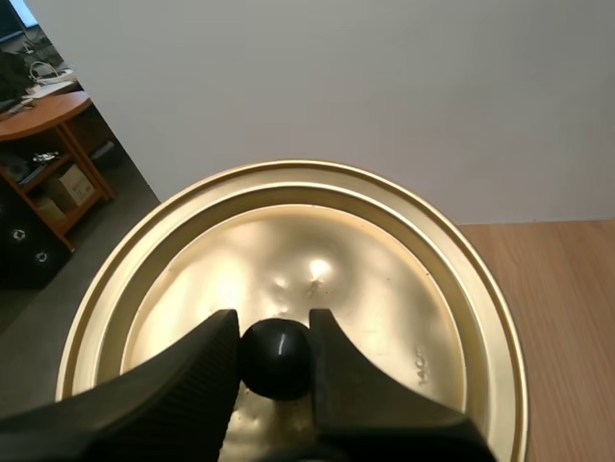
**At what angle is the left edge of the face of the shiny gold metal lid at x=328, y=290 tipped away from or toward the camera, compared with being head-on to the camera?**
4 degrees away

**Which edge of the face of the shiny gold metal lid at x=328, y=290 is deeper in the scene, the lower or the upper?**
upper

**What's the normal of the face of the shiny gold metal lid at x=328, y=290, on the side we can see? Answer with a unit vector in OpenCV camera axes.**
(-0.11, -0.38, -0.92)

